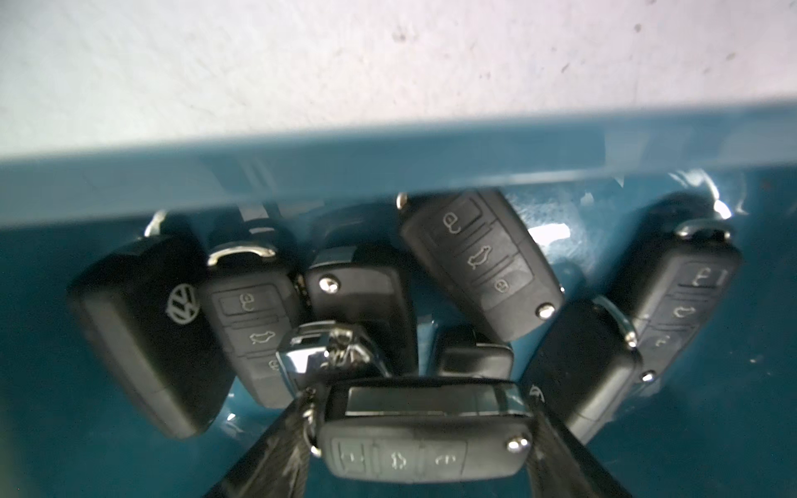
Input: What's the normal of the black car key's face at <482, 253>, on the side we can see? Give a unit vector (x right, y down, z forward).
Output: x=-0.07, y=0.40, z=-0.92
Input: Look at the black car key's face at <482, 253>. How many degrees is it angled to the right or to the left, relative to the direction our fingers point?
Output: 2° left
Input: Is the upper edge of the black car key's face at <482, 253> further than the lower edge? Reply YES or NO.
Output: NO
